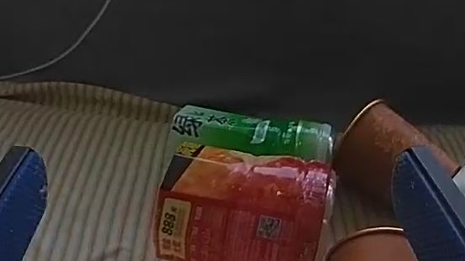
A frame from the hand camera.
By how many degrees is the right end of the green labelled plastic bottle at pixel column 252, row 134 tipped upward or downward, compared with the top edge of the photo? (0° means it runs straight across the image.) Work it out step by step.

Ends: right column 332, row 145; left column 171, row 121
Result: downward by 9 degrees

